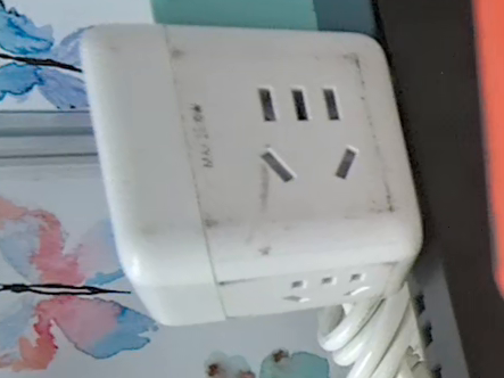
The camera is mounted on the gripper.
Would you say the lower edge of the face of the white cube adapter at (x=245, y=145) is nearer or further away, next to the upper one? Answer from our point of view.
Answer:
Nearer.
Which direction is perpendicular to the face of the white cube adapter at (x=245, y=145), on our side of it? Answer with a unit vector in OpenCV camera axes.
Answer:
(-0.02, -0.32, -0.95)
